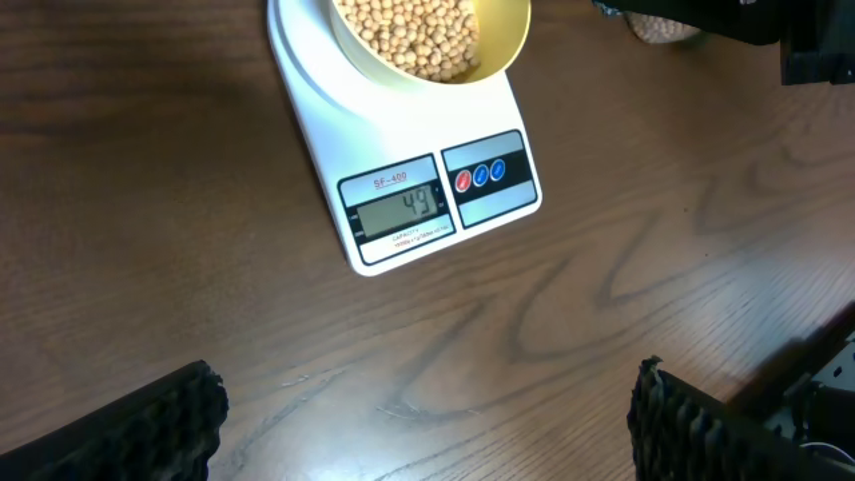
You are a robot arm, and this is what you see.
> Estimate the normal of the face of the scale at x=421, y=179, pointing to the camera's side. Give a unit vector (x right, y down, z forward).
(0.41, -0.01, -0.91)
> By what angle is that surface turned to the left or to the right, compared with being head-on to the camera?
To the right by 24°.
